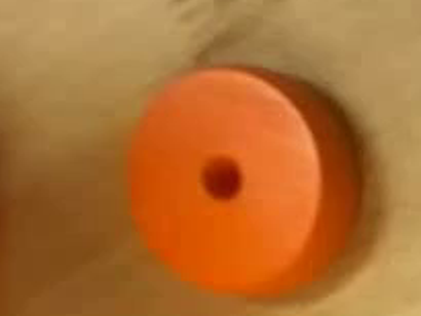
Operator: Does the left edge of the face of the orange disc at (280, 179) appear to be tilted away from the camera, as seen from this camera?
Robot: Yes.
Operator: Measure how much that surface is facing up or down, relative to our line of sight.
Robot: 3° up.
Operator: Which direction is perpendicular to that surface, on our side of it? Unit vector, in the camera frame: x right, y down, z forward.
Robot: (-0.58, -0.05, -0.81)
